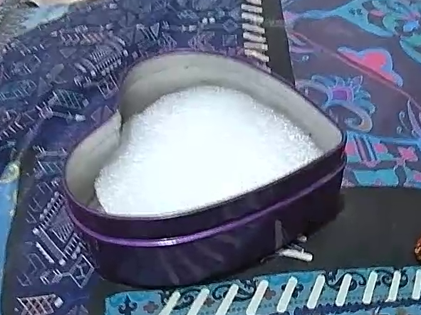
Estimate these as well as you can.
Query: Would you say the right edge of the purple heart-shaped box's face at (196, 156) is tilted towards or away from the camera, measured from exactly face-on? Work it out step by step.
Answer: Normal (right, down, forward): [-0.11, -0.68, -0.72]
Result: towards the camera
